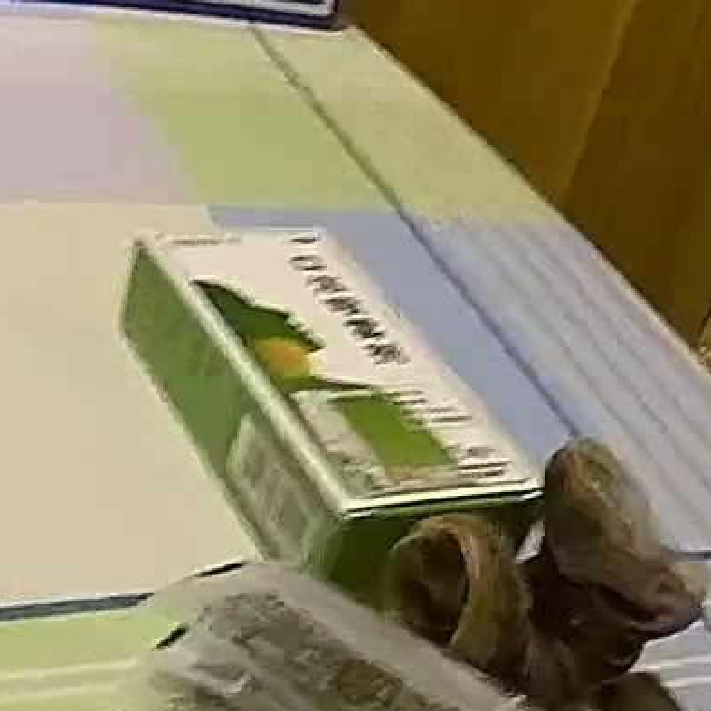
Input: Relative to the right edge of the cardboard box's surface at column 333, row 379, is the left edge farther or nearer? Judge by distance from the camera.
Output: nearer
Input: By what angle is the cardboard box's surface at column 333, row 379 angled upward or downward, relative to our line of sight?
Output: upward by 57 deg
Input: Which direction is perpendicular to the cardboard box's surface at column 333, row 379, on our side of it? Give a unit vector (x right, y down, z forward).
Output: x=0.25, y=-0.82, z=-0.51
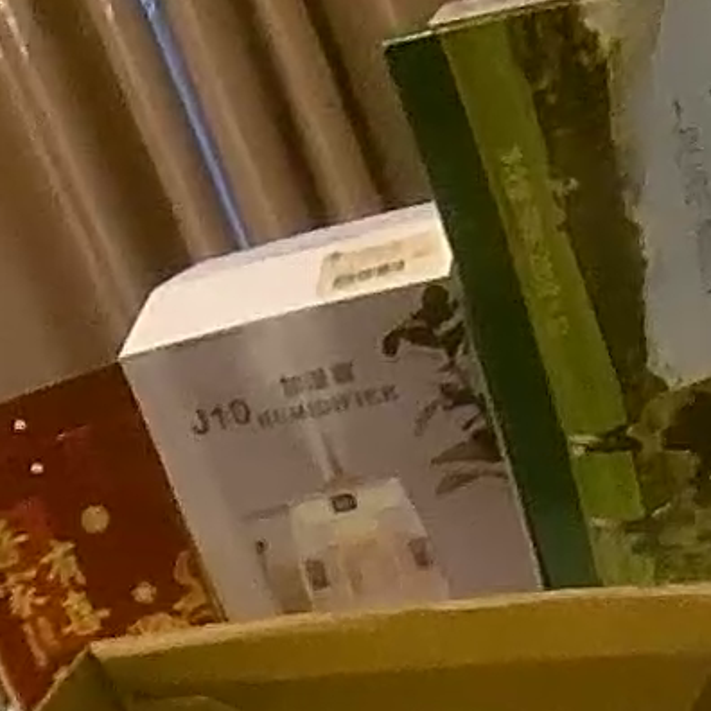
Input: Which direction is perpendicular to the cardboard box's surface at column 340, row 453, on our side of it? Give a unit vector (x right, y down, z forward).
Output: x=-0.14, y=0.34, z=-0.93
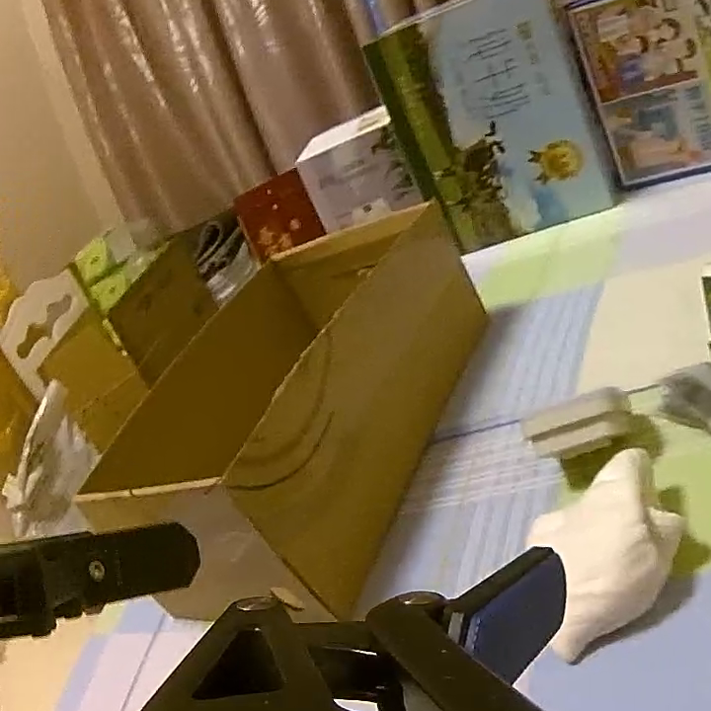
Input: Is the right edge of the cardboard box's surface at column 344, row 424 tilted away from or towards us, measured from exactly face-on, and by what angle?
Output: away from us by 49 deg
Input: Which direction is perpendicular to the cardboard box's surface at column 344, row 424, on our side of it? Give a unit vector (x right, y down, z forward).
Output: x=0.76, y=-0.16, z=-0.63
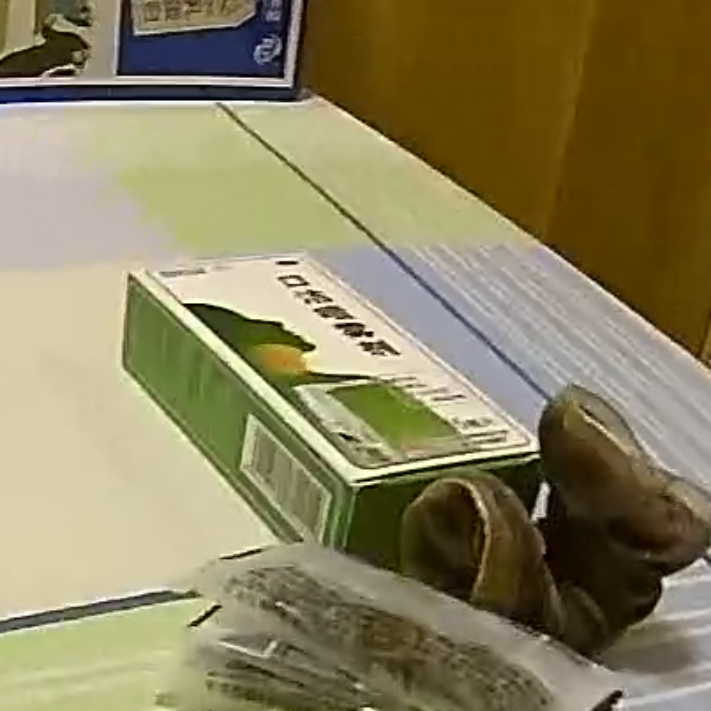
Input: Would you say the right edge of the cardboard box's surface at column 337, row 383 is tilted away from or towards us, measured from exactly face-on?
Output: away from us
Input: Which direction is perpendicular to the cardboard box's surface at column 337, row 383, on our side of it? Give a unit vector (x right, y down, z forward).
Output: x=0.15, y=-0.89, z=-0.44
